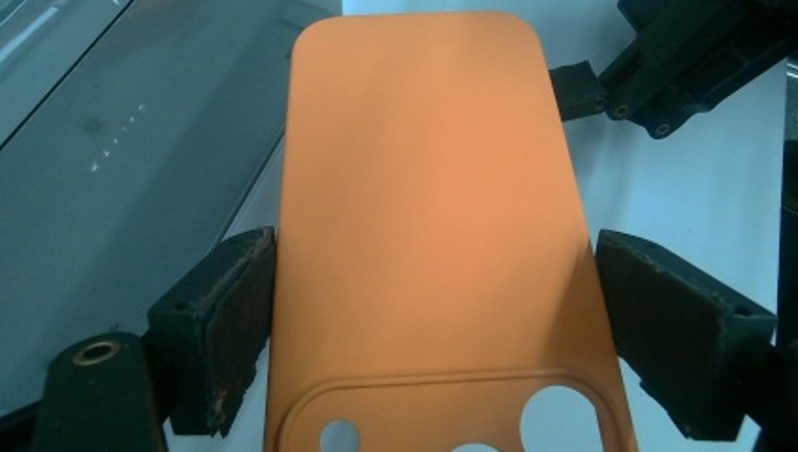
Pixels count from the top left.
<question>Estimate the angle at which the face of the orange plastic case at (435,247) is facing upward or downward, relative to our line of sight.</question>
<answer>Up by 21°</answer>
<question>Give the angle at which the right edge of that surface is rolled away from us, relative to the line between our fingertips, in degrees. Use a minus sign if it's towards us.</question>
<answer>0</answer>
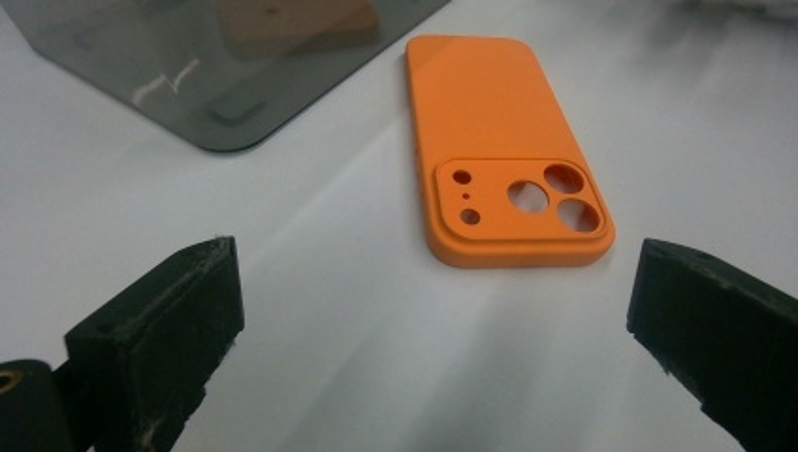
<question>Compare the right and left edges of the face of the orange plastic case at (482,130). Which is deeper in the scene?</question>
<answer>Right</answer>
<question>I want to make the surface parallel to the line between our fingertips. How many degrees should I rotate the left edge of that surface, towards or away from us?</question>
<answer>Turn it away from us by 4°</answer>
